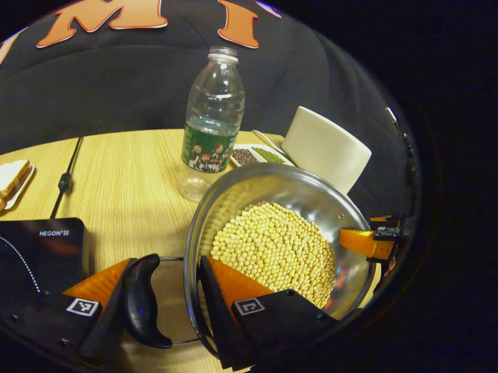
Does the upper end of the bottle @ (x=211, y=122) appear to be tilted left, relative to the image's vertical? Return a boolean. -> false
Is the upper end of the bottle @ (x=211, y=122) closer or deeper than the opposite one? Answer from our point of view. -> closer
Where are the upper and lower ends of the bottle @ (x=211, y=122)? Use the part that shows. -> (x=222, y=46) and (x=191, y=200)
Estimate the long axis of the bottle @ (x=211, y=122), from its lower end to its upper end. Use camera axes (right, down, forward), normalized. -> (0.37, -0.80, -0.48)
